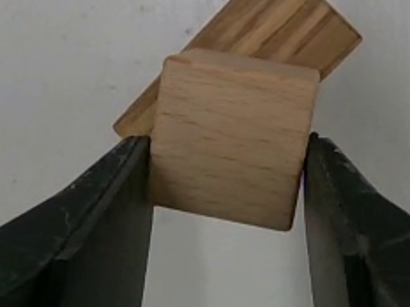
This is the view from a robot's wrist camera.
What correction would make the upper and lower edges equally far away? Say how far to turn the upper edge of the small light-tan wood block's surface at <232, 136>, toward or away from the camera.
Turn it away from the camera by 13°

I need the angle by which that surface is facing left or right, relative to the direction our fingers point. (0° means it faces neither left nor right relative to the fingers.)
Left by 12°

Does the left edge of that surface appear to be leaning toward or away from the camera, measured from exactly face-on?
Away

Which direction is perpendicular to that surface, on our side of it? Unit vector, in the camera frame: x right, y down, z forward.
(-0.22, 0.24, -0.95)

